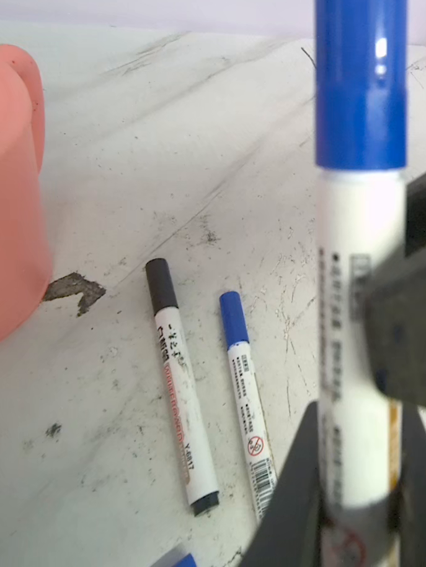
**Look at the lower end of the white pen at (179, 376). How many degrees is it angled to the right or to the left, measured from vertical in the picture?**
12° right.

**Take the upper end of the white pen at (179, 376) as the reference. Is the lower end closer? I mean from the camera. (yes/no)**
Yes.

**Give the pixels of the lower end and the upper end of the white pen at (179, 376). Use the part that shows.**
(207, 510) and (155, 258)

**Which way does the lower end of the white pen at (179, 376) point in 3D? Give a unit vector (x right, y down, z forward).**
x=0.26, y=0.84, z=-0.48

